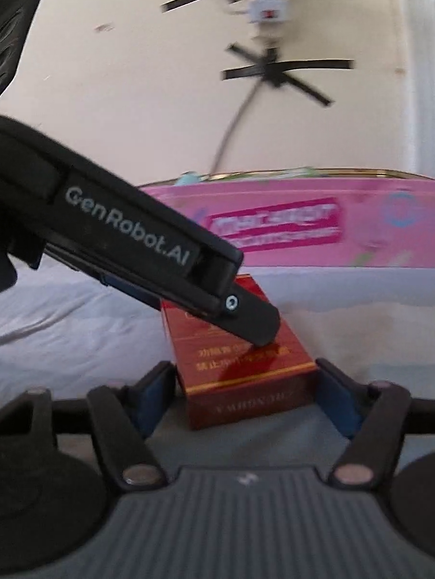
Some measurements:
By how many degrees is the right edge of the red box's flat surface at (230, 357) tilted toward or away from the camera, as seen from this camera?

3° toward

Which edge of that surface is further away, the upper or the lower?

upper

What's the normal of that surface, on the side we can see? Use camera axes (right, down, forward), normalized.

(-0.05, -0.86, -0.50)

